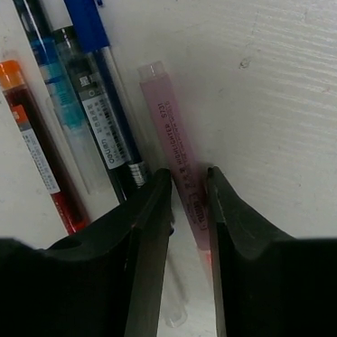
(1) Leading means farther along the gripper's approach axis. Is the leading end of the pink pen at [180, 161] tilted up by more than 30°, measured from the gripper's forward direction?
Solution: Yes
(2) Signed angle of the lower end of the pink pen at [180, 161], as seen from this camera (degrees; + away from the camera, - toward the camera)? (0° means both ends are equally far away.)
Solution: 20
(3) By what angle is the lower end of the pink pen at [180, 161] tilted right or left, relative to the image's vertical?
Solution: 17° right
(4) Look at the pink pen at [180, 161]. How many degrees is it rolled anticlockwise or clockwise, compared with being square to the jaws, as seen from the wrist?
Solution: 18° anticlockwise
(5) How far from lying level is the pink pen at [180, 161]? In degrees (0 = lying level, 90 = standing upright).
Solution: 1°
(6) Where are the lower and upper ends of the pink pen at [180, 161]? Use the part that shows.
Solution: [212, 261] and [150, 63]
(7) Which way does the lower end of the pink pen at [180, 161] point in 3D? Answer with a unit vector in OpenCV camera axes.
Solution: x=0.29, y=0.90, z=0.32
